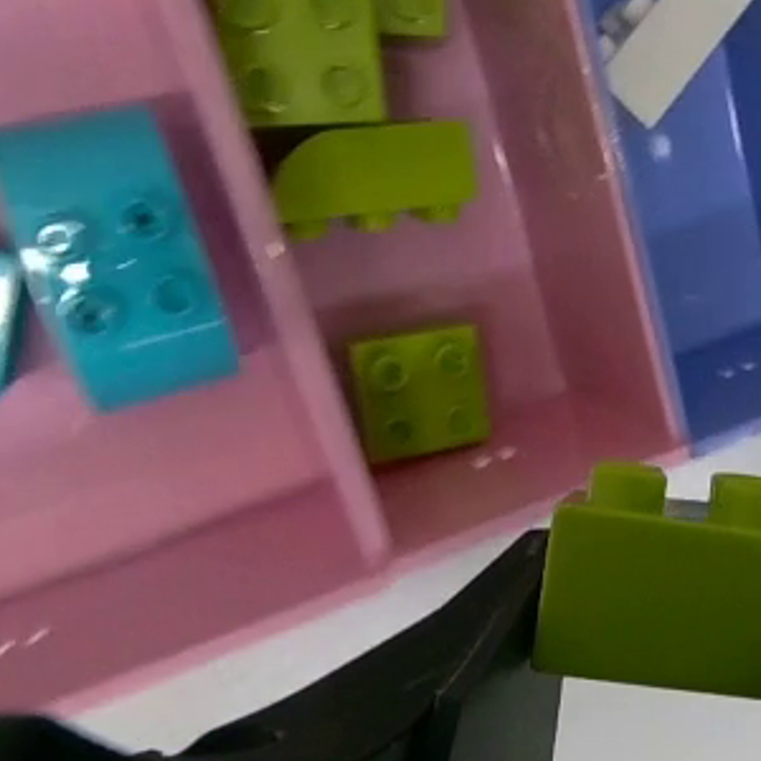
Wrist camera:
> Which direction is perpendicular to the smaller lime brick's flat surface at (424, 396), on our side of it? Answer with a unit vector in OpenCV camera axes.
[0.16, 0.13, -0.98]
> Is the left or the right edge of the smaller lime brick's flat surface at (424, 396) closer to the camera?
left
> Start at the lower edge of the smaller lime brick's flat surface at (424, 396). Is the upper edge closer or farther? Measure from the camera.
closer
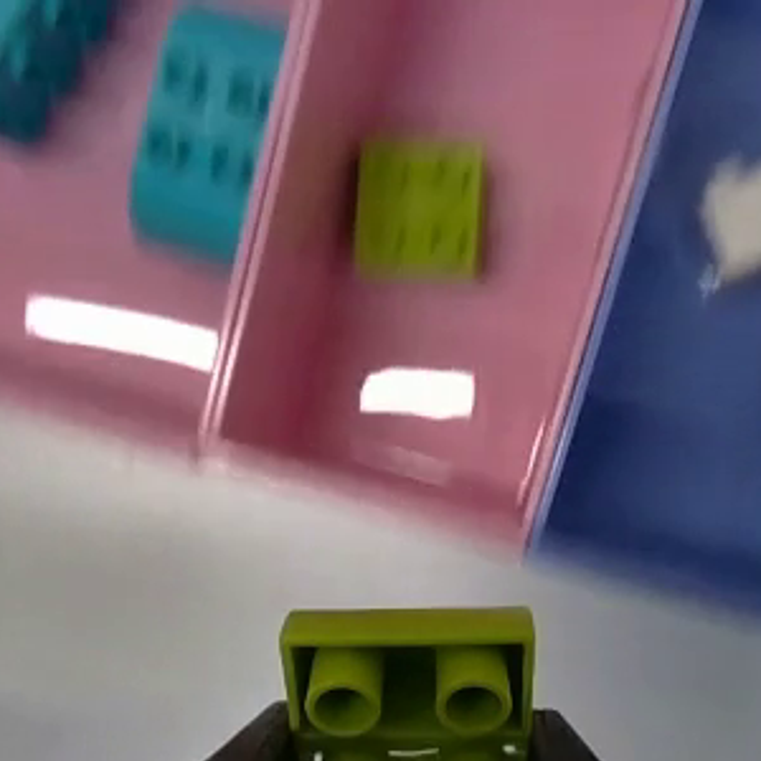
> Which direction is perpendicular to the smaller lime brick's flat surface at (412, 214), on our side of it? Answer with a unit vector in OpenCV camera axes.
[-0.23, 0.02, -0.97]
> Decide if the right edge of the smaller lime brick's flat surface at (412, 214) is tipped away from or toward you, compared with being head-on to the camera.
toward
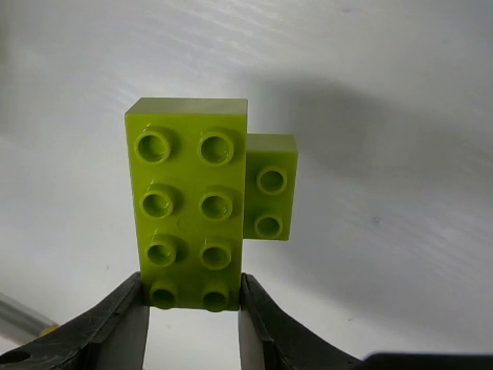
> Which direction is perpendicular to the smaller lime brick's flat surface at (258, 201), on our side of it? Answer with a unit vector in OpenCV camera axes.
[0.03, 0.38, -0.92]
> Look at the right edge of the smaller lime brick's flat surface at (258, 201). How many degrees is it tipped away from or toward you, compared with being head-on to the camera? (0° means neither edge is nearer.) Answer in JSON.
{"direction": "away", "degrees": 3}
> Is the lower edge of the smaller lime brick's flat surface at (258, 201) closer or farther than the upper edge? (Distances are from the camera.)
farther
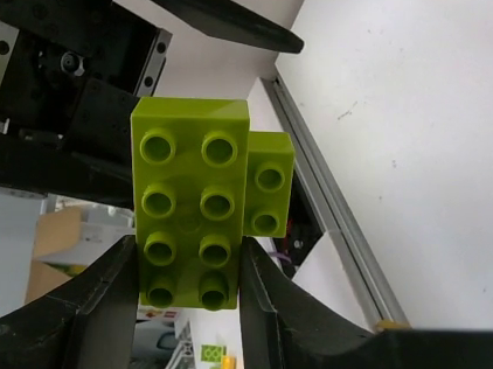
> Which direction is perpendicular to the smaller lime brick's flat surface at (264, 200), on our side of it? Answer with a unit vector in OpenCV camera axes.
[0.10, 0.40, -0.91]
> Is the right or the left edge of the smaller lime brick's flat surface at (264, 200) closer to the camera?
left
